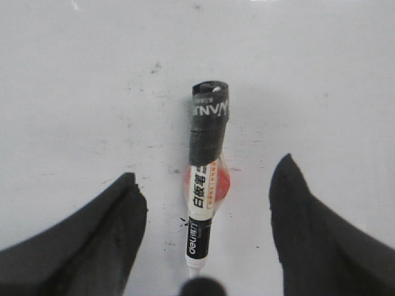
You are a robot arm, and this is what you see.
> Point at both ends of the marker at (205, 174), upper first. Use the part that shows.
(214, 81) and (194, 277)
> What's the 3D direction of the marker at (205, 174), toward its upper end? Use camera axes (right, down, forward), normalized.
(0.08, -0.91, -0.41)
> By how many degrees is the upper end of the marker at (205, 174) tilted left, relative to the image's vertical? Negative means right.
-6
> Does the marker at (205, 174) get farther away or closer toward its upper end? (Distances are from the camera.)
closer
